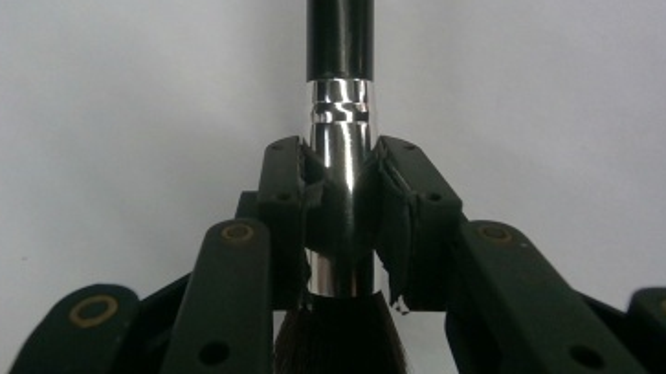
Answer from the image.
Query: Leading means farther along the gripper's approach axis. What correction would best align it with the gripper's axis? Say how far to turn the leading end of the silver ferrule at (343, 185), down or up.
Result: turn it down by 70 degrees
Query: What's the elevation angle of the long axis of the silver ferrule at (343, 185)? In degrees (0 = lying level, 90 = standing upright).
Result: 0 degrees
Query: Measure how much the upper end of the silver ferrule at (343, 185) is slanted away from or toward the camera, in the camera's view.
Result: toward the camera by 2 degrees
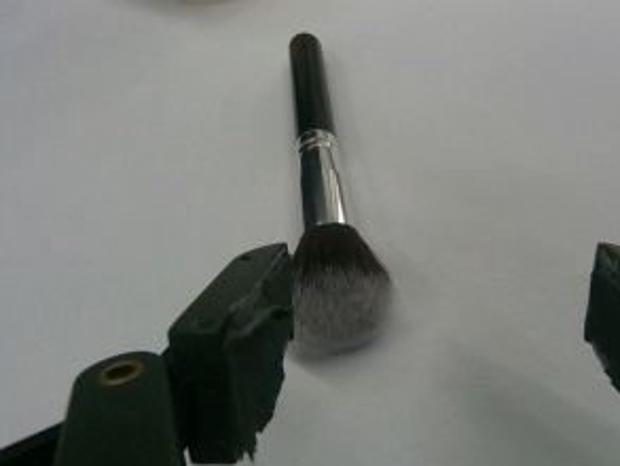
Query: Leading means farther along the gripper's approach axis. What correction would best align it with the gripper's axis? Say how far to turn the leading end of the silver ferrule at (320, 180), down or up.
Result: turn it down by 34 degrees
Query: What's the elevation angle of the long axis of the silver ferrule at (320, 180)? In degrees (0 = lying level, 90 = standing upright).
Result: 5 degrees
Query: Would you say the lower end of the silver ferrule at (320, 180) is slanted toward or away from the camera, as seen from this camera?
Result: toward the camera
